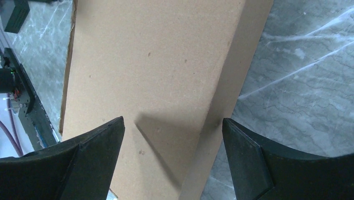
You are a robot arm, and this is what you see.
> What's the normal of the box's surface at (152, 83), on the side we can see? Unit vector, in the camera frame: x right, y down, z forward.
[-0.56, 0.06, -0.83]
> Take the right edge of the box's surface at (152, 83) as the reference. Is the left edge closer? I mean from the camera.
No
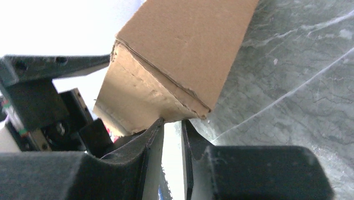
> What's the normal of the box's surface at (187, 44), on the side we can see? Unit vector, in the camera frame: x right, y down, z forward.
[0.25, -0.15, -0.96]
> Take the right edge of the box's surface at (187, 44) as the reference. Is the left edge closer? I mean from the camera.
Yes
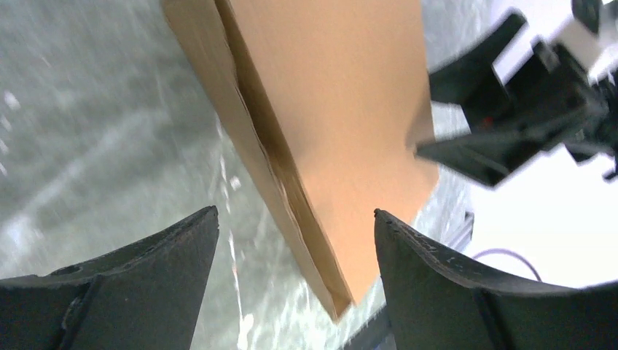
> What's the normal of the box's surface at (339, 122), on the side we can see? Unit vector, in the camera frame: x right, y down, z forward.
[0.72, 0.17, -0.67]
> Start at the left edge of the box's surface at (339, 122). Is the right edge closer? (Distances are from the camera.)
No
